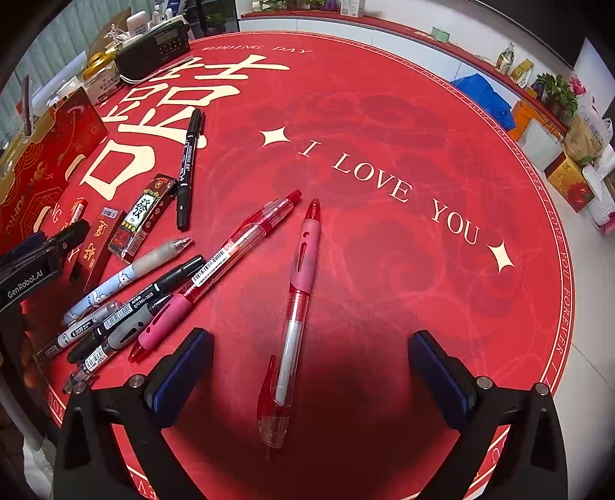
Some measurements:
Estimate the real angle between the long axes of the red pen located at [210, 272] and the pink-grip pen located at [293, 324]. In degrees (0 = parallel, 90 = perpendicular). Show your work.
Ends: upper [297, 188]; lower [132, 364]
Axis, lower to upper (right, down, forward): x=0.65, y=-0.69, z=0.33
Other ends: upper [319, 199]; lower [267, 446]
Other axis, lower to upper: x=0.20, y=-0.92, z=0.34
Result: 29°
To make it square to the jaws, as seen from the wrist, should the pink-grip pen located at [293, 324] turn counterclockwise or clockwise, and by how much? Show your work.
Ends: upper [319, 199]; lower [267, 446]
Axis, lower to upper (right, down, forward): x=0.20, y=-0.92, z=0.34
Fingers: x=0.01, y=-0.20, z=0.98
Result: turn it 13° CCW
